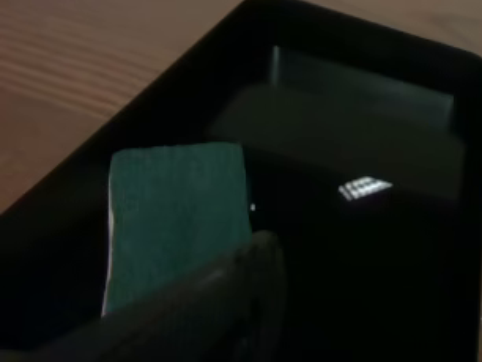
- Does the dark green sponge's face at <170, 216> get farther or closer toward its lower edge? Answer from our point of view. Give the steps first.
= Normal (right, down, forward): (0.03, -0.67, -0.74)
Result: Closer
